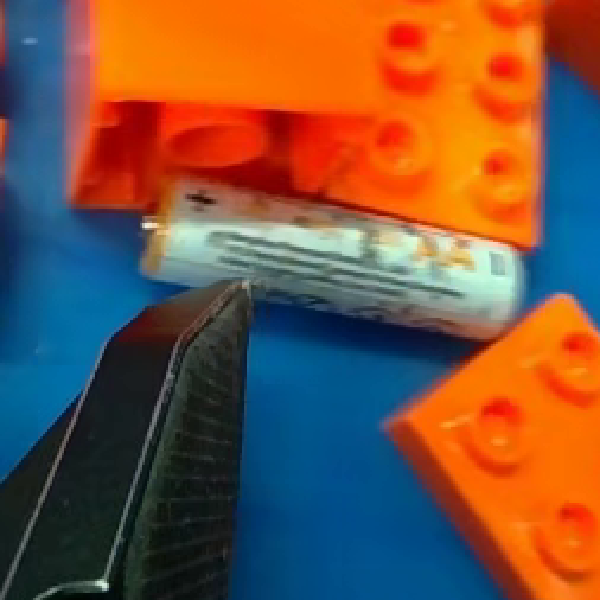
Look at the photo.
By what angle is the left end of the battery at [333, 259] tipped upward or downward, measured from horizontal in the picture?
up by 13°
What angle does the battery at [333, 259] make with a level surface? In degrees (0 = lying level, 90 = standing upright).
2°
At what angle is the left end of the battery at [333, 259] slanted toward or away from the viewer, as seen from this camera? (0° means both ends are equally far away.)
toward by 16°
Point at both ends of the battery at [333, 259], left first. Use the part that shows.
[146, 217] and [521, 302]
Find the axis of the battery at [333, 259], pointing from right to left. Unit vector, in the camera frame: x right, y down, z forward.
(-0.95, -0.20, -0.24)
